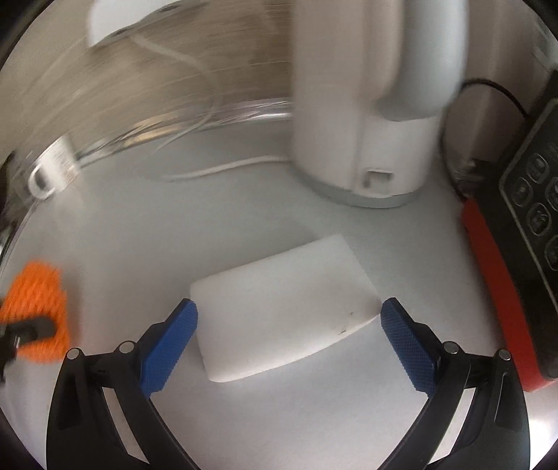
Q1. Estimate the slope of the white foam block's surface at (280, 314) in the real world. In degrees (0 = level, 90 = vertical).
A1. 4 degrees.

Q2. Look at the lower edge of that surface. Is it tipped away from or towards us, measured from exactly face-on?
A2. Towards us.

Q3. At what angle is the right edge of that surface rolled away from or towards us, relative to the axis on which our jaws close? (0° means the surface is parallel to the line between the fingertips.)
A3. 2 degrees towards us.

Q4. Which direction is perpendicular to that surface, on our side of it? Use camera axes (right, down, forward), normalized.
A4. (-0.07, -0.57, -0.82)

